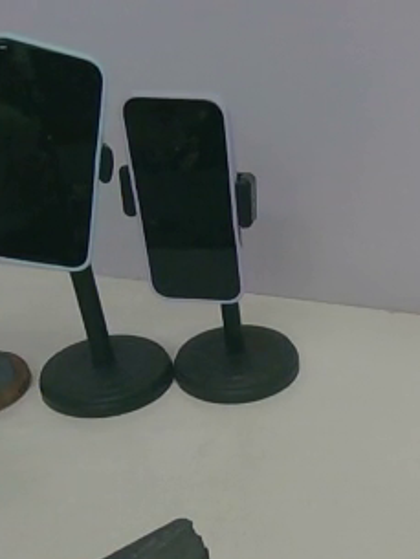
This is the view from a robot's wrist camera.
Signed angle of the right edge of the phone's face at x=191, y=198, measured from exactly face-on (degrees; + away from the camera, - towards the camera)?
-17
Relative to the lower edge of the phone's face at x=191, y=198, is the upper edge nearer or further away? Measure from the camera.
Nearer.
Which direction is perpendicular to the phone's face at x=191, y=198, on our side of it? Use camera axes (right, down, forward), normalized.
x=-0.26, y=0.40, z=-0.88
